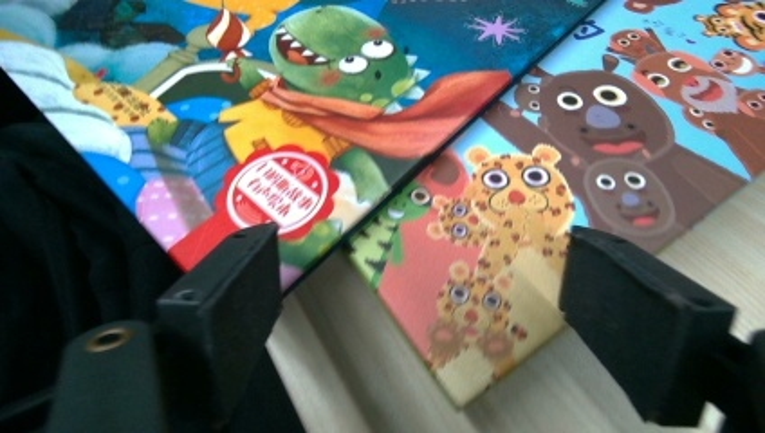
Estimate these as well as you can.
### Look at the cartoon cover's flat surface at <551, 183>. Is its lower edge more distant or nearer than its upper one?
nearer

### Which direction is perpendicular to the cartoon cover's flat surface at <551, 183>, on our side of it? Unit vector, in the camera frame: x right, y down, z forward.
[-0.04, -0.53, -0.85]

